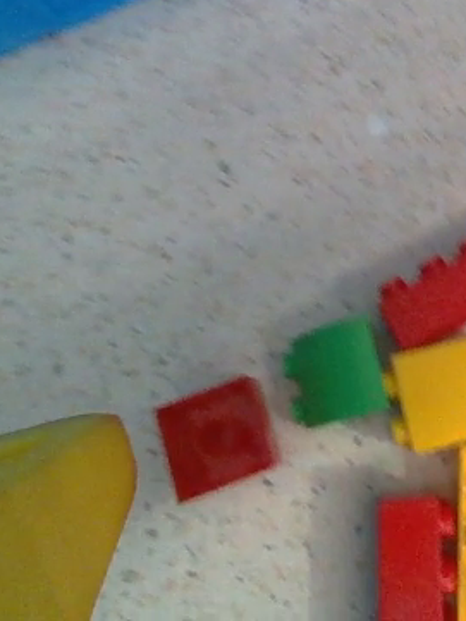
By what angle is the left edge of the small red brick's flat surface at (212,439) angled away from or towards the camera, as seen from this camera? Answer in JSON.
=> {"direction": "away", "degrees": 15}
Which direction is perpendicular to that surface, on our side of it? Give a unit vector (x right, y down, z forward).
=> (-0.23, -0.18, -0.96)
